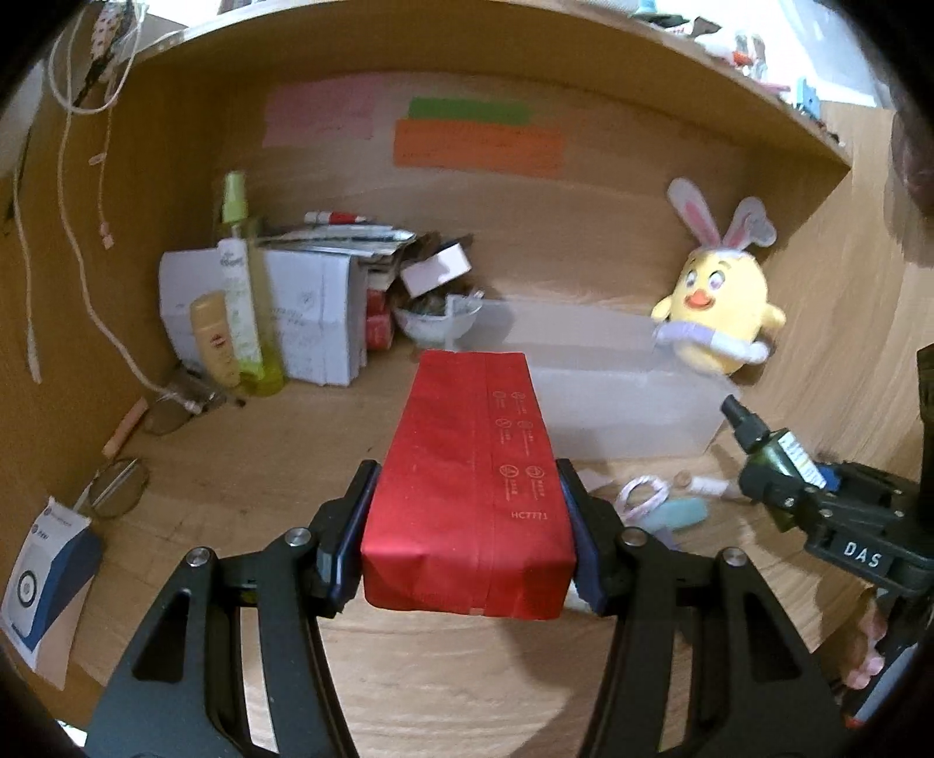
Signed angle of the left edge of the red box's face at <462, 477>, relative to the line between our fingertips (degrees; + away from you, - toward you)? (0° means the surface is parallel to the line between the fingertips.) -2
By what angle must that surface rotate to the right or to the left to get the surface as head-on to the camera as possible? turn it 4 degrees to the left
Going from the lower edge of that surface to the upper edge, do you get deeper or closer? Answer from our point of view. deeper
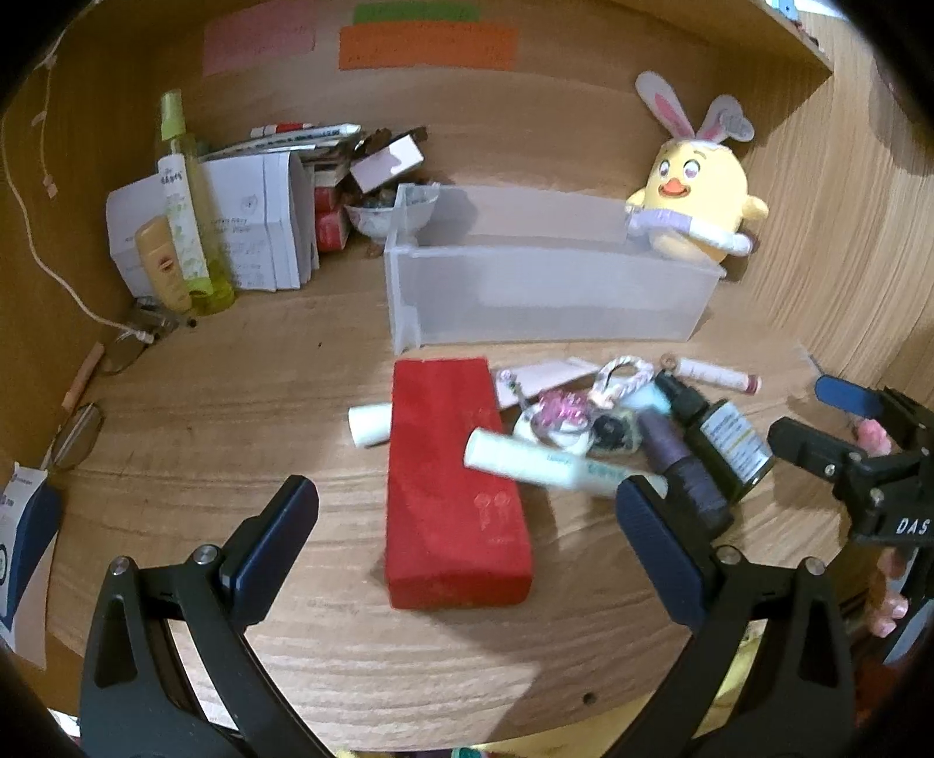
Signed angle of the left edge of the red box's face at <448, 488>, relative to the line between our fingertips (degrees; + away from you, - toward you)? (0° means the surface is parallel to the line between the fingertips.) -4
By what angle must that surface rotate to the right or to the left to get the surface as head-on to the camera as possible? turn it 3 degrees to the left
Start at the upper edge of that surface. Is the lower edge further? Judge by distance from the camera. nope
